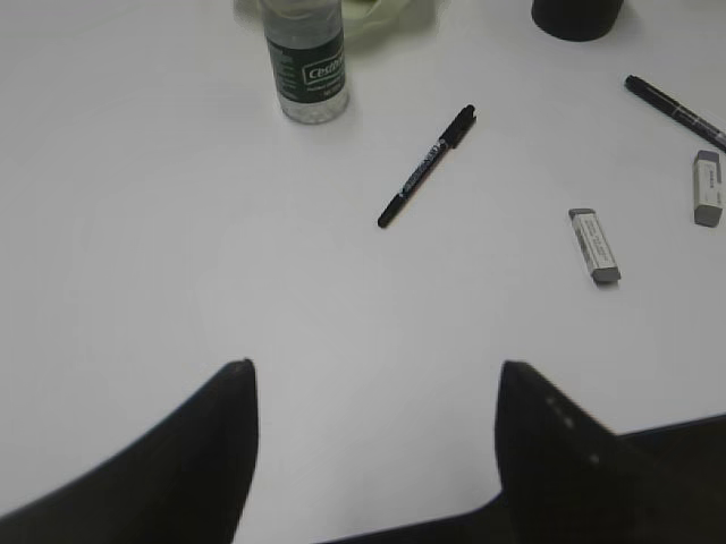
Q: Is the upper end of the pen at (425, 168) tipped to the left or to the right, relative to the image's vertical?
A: Right.
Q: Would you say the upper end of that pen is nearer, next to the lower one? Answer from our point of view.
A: No.
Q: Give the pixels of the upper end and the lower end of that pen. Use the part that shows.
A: (474, 108) and (378, 225)
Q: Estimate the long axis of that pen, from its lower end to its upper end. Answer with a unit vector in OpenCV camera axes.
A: x=0.57, y=-0.72, z=0.39
